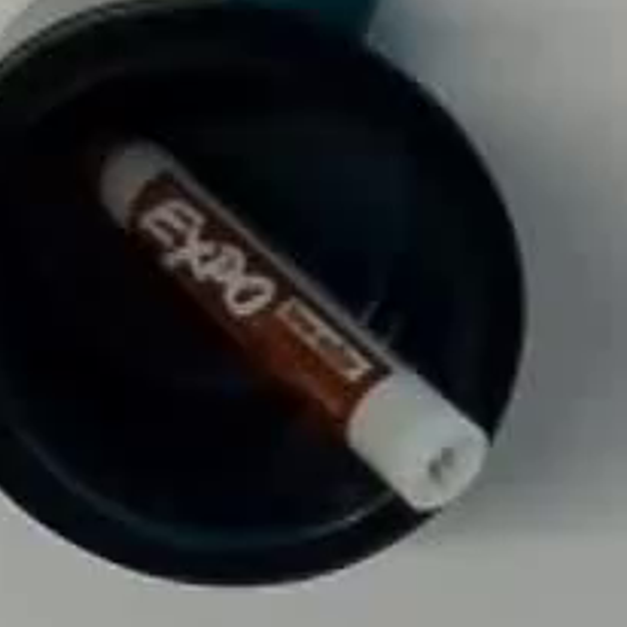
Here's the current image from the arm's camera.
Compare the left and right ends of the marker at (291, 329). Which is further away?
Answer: Left
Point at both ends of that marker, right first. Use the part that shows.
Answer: (467, 487) and (104, 160)
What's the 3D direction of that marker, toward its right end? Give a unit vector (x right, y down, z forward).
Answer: (0.64, 0.56, -0.53)
